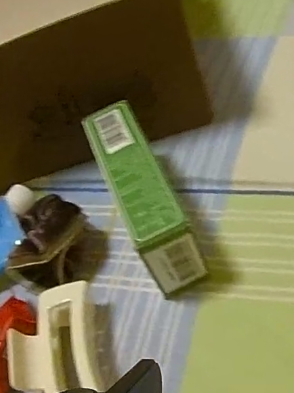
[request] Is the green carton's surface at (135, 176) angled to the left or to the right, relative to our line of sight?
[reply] Left.
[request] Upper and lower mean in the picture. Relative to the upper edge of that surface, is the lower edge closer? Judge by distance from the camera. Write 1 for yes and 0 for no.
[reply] 1
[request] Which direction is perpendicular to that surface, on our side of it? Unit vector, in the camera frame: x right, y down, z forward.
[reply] [-0.31, -0.61, -0.73]
